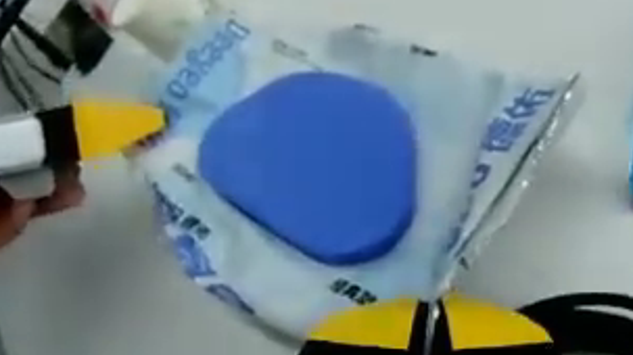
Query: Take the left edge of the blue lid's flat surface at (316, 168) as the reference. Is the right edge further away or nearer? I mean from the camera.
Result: nearer
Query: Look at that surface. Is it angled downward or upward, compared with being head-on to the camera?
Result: upward
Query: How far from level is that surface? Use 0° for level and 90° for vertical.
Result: 1 deg
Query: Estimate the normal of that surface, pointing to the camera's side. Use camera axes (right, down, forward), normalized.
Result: x=-0.55, y=-0.41, z=-0.73
